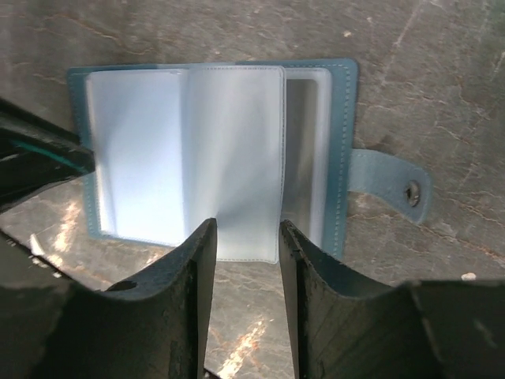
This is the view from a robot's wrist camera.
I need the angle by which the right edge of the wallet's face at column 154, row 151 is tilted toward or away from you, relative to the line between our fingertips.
Toward by 15 degrees.
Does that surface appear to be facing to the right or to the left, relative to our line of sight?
Left.
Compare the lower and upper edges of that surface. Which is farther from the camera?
Lower.
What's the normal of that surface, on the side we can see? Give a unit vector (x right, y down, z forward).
[-0.24, 0.26, -0.93]
